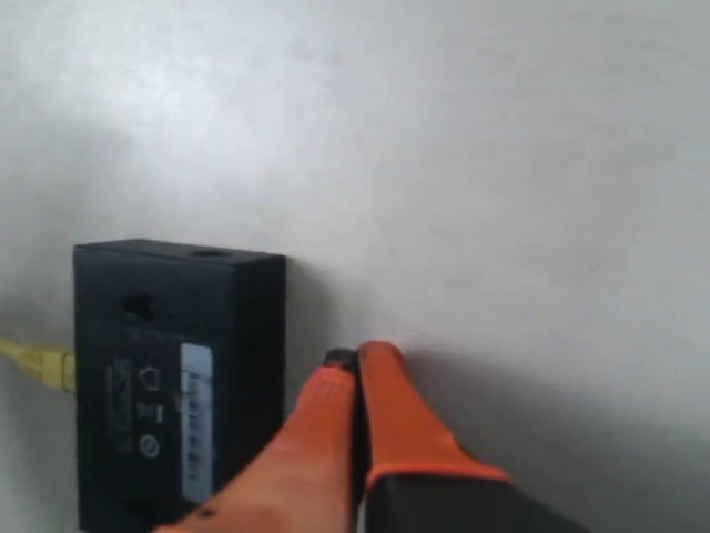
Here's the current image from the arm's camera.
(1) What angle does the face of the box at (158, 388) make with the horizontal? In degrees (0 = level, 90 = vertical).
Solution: 0°
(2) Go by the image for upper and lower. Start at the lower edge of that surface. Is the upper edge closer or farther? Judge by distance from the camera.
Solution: Closer
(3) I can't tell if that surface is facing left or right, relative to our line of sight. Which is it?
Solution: Left
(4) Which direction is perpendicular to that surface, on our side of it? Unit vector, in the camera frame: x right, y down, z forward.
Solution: (-0.40, 0.10, -0.91)
